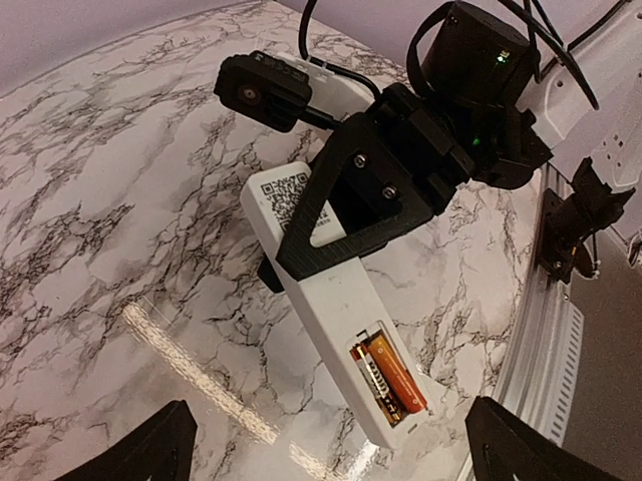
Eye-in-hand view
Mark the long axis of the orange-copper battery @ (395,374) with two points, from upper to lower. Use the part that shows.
(372,336) and (420,412)
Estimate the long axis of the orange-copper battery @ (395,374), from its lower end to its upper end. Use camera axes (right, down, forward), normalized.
(-0.52, -0.82, 0.23)
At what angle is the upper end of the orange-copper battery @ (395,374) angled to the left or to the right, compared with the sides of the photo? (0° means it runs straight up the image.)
32° to the left
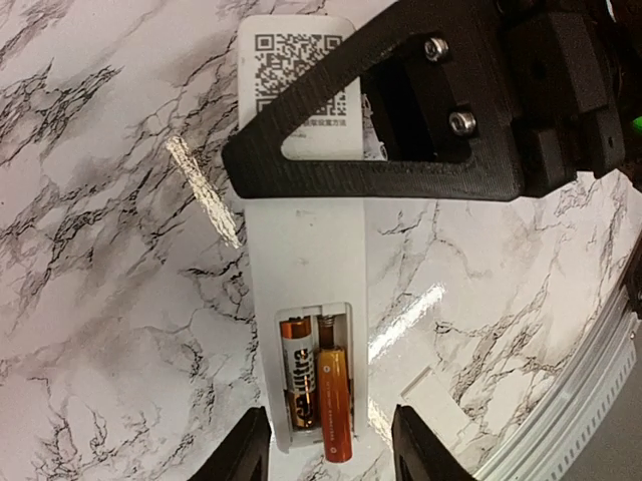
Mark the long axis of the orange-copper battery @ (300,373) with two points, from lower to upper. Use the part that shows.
(306,427) and (295,318)
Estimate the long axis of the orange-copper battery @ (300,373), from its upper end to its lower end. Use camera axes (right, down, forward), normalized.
(0.05, 0.99, 0.16)
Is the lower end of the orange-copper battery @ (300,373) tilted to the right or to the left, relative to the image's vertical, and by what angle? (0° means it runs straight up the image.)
6° to the right
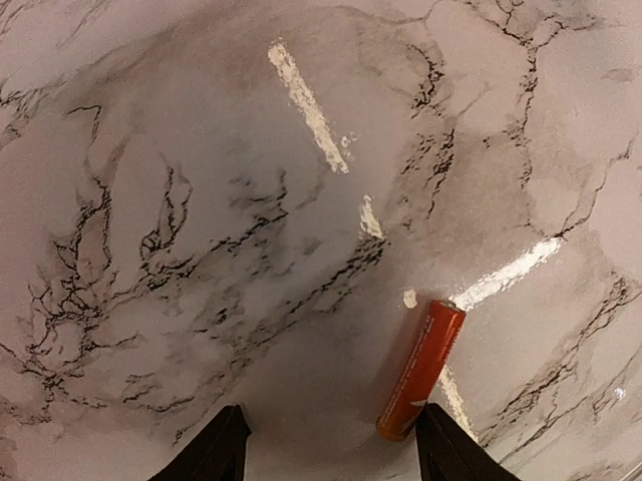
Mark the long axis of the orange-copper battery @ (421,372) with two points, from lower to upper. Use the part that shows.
(387,439) and (450,302)
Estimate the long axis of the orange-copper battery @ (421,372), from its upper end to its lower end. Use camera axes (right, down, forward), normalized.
(-0.31, 0.94, 0.12)
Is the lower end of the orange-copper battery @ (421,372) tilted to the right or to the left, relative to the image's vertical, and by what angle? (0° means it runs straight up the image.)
25° to the left
